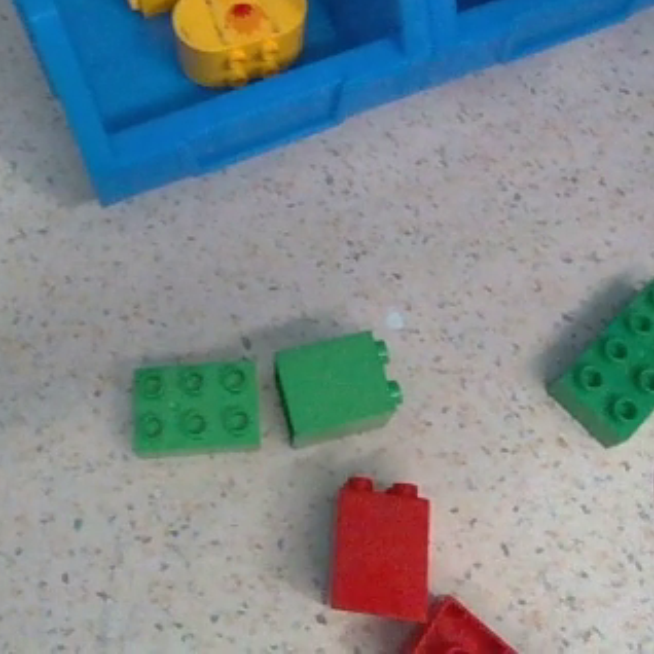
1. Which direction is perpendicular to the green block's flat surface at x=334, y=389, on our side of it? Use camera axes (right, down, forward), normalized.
[0.07, -0.27, -0.96]
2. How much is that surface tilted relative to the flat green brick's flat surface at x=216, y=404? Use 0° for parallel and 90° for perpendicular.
1 degree.
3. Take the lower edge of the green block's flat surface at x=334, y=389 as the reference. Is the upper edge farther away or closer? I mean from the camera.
Farther away.
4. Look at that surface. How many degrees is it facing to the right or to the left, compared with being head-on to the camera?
To the right by 5 degrees.
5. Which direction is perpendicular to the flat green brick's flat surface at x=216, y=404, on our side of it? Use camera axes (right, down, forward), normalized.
[0.06, -0.26, -0.96]
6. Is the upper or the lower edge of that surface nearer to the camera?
The lower edge.
